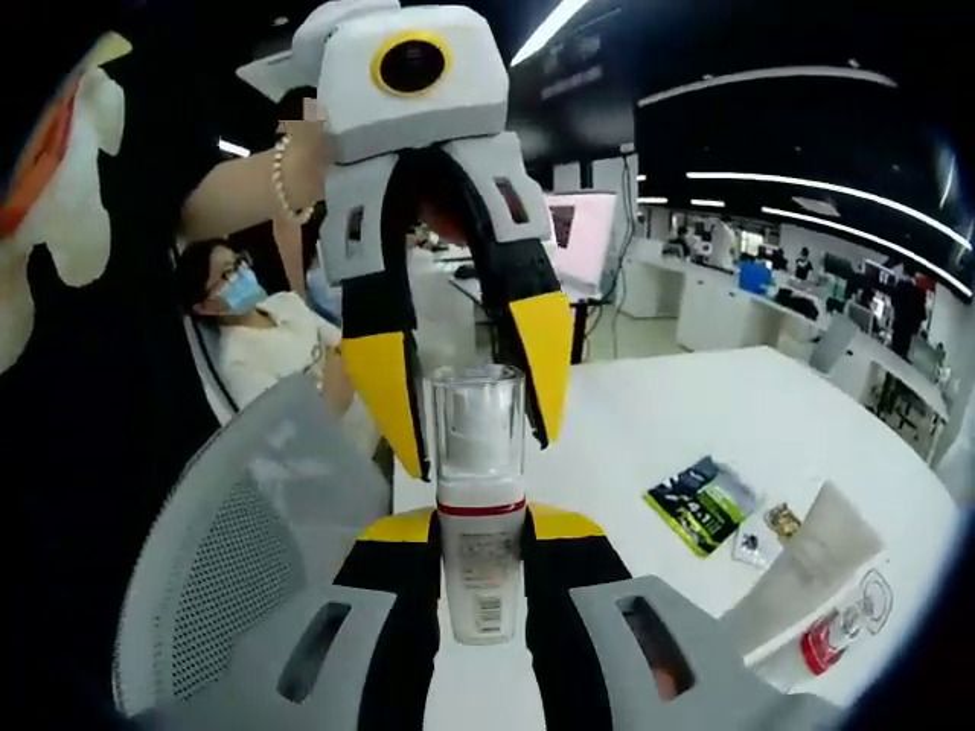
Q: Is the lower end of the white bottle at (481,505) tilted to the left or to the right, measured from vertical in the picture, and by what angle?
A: 0°
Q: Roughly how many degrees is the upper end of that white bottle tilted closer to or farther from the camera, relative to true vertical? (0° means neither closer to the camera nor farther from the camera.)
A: farther from the camera by 19°
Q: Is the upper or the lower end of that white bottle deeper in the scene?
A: the lower end
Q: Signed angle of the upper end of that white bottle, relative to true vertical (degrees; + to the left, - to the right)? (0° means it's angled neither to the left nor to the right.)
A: -1
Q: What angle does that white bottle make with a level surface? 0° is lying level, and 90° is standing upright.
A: 71°
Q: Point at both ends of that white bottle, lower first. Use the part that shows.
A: (482,643) and (480,364)
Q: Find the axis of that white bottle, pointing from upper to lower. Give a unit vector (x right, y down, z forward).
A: x=0.00, y=1.00, z=0.10
